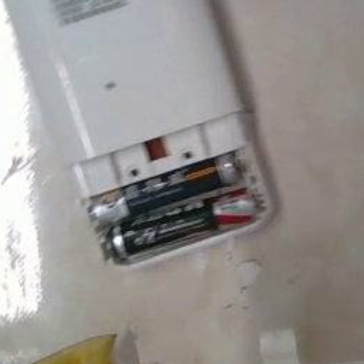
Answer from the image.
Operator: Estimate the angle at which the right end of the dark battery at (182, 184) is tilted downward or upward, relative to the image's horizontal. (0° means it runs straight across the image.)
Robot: 19° upward
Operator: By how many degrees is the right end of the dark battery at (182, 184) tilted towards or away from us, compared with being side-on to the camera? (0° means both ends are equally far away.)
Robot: 4° towards us
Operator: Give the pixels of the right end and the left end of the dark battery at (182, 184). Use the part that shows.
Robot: (237, 166) and (125, 203)
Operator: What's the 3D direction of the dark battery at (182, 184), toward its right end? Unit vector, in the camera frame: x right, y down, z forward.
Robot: [0.95, -0.32, -0.06]
